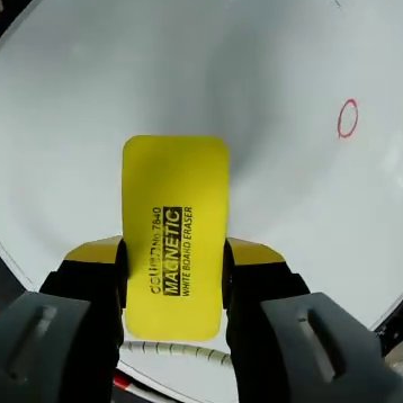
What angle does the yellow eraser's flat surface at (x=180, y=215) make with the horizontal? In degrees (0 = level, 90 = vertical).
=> 13°
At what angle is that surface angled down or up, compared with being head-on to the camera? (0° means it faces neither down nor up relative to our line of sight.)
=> 6° down
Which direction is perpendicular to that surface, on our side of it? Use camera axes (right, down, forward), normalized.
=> x=0.14, y=0.04, z=-0.99
